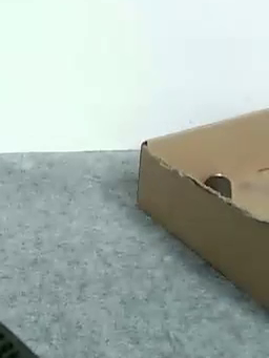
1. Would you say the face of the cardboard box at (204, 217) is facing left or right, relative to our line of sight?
left
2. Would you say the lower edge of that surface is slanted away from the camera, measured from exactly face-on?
yes
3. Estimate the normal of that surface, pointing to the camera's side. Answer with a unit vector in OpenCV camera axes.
(-0.83, 0.25, -0.49)
